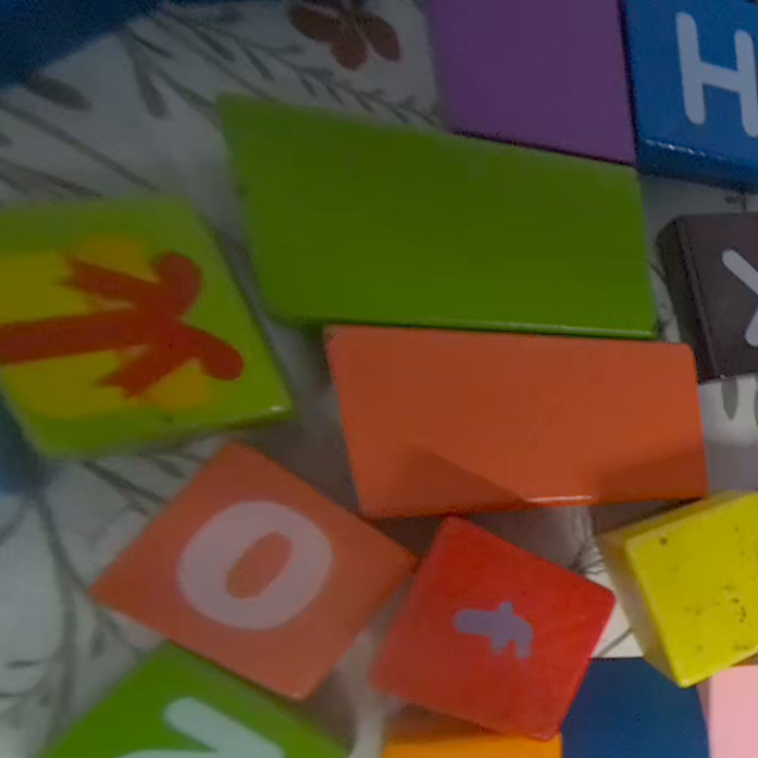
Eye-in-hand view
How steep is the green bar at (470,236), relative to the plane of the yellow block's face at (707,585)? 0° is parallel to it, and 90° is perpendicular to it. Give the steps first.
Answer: Ends: right (652,263); left (240,202)
Axis, left to right (right, down, forward): [1.00, -0.05, -0.04]
Other normal: [-0.04, -0.14, -0.99]
Result: 0°
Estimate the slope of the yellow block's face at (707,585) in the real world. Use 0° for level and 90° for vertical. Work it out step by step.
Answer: Normal (right, down, forward): [-0.04, -0.14, -0.99]
Up: [-0.02, -0.09, -1.00]
Result: 3°
